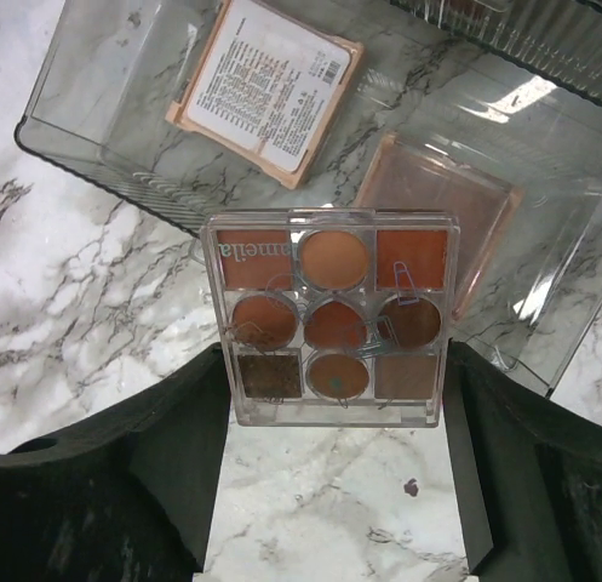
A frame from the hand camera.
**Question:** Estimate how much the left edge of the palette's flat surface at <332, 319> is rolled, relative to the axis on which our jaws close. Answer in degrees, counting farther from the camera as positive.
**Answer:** -1

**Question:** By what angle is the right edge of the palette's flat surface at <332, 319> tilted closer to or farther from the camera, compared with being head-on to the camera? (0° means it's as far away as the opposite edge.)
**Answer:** Closer to the camera by 4°.

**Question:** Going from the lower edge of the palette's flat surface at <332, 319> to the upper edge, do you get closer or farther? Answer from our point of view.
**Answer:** Closer.

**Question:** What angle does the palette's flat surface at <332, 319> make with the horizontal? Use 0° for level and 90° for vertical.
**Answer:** 18°.

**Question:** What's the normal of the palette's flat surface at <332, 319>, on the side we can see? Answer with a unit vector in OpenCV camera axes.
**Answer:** (-0.12, 0.40, -0.91)

